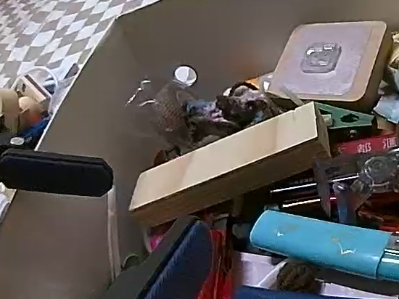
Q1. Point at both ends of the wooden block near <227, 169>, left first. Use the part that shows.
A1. <129, 209> and <325, 128>

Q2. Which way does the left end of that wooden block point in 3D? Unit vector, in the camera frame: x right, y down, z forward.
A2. x=-0.82, y=0.35, z=0.45

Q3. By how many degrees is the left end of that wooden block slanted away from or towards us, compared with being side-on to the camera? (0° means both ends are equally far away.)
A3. 26 deg away from us.

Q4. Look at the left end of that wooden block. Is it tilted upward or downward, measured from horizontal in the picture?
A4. Downward.

